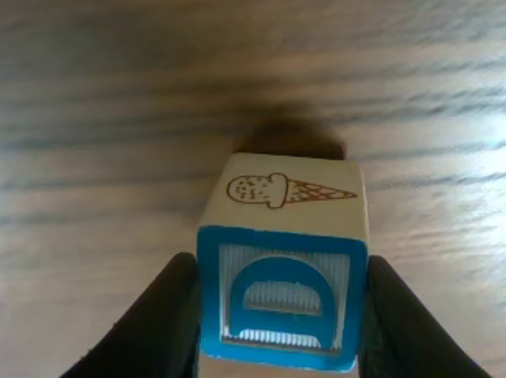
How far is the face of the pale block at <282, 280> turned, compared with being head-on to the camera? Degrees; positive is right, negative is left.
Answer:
-7
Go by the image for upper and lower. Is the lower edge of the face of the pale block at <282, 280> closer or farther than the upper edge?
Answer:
Farther.
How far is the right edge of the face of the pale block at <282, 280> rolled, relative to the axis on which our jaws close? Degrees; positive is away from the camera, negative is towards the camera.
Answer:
-6
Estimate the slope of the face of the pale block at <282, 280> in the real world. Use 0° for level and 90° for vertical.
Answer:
16°.
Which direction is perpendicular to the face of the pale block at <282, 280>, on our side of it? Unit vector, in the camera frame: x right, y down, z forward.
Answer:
(-0.15, 0.37, -0.92)
